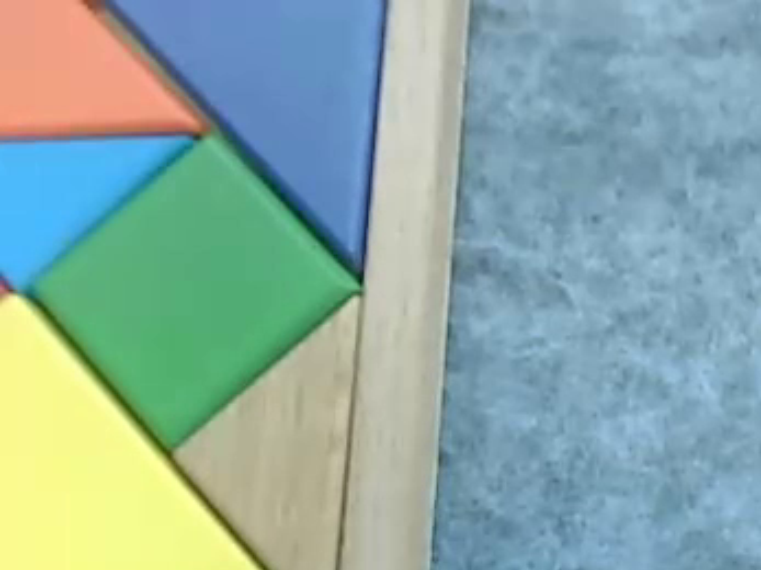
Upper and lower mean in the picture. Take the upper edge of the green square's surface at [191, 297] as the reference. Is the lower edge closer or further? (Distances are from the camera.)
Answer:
closer
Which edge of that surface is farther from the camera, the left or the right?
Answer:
left
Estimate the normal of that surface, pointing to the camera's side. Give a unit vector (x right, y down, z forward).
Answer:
(-0.34, -0.36, -0.87)
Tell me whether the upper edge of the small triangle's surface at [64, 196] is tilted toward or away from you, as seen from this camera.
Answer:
away
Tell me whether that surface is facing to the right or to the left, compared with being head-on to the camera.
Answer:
left
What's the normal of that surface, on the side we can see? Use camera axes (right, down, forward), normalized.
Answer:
(-0.36, -0.39, -0.85)
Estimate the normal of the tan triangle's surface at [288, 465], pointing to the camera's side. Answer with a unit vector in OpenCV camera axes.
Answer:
(-0.32, -0.36, -0.87)
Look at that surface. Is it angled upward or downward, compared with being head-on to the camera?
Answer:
up
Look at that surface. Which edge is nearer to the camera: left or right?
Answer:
right
